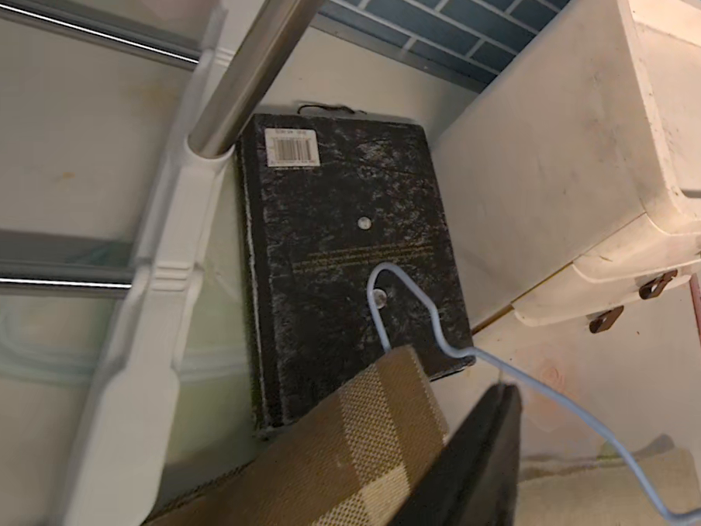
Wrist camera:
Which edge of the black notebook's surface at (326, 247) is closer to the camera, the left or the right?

left

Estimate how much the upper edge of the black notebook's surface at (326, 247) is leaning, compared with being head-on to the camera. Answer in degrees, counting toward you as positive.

-22

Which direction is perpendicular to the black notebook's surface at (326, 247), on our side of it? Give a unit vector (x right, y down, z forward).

(0.38, -0.34, -0.86)

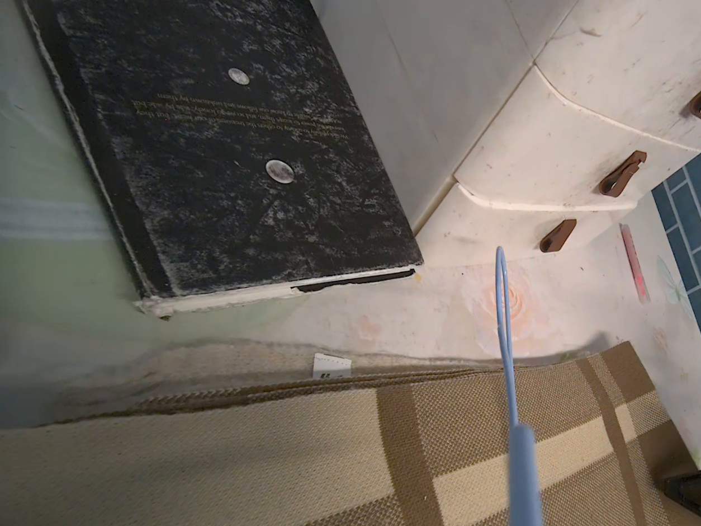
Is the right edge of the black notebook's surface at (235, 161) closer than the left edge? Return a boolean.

false

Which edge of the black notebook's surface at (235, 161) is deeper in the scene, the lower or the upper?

upper

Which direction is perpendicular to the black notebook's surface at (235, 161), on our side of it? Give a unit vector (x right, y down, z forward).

(0.31, -0.49, -0.82)

